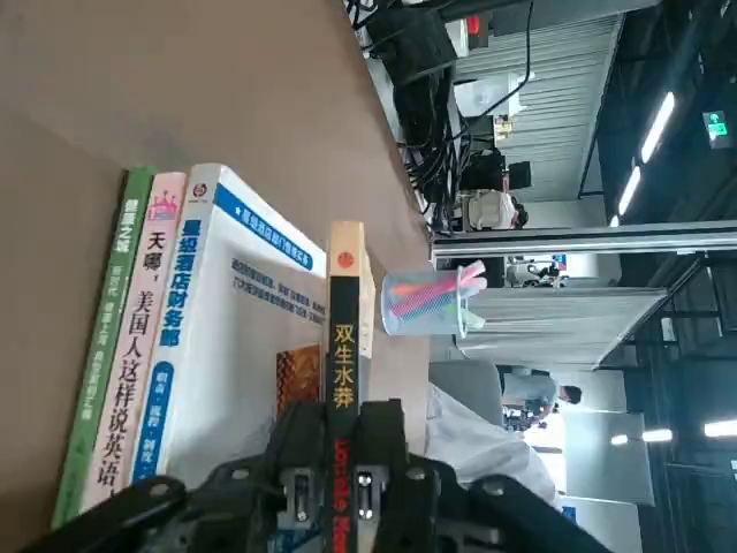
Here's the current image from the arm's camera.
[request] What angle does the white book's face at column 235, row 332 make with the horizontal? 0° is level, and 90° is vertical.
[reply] 2°
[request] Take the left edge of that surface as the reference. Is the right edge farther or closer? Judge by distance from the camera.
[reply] Farther
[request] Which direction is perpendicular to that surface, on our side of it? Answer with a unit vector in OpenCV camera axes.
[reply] (0.95, -0.02, -0.33)
